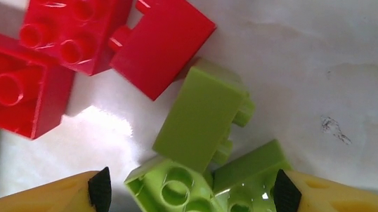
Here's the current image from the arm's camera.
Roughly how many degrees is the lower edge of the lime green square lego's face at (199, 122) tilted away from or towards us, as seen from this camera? away from us by 19 deg
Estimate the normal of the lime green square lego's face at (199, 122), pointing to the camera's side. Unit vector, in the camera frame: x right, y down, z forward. x=-0.12, y=0.26, z=-0.96
